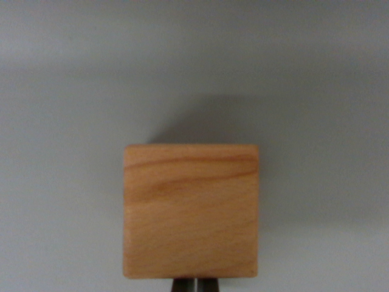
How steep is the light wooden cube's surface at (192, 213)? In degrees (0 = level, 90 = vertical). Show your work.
Normal (right, down, forward): (-0.01, 0.01, -1.00)
Up: (0.04, 0.01, -1.00)
Result: 3°
